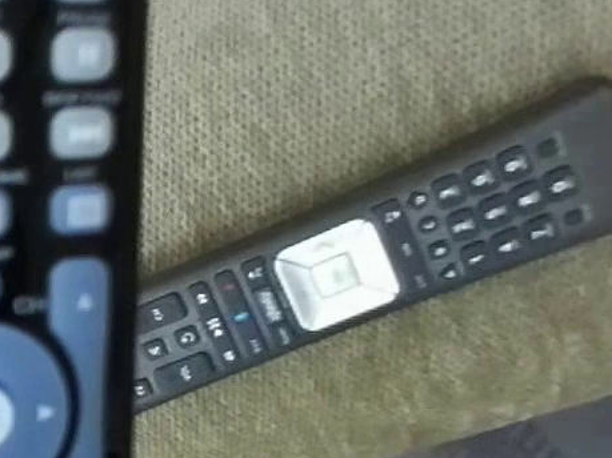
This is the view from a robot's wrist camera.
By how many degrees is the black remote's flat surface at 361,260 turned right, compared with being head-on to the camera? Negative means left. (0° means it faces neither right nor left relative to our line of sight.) 14
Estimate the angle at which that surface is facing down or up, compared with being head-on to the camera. 14 degrees down
